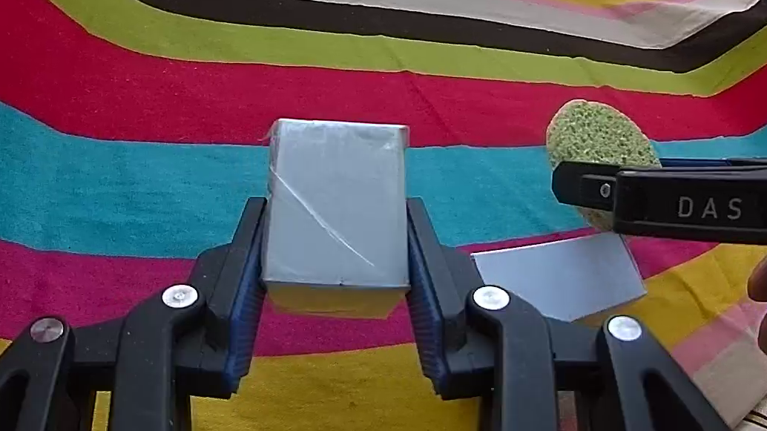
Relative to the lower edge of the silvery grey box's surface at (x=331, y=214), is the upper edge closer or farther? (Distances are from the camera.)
Farther.
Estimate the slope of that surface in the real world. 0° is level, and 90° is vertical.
15 degrees.
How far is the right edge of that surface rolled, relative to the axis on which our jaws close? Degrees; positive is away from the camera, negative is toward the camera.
1
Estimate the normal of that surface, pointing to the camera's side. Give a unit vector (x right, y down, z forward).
(0.12, -0.40, -0.91)
